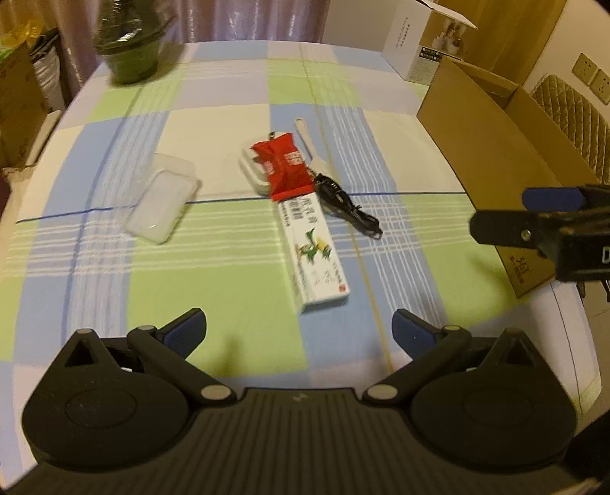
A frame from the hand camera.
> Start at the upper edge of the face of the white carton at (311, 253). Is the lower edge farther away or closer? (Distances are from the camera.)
closer
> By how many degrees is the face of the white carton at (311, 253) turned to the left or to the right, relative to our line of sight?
to the right by 11 degrees
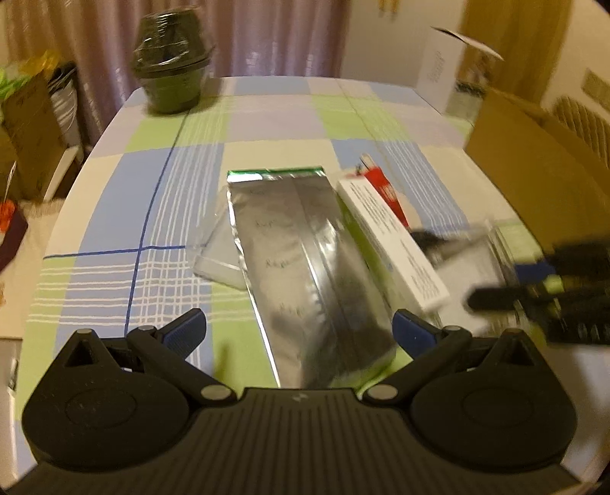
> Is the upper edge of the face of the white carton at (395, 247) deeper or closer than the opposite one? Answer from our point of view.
deeper
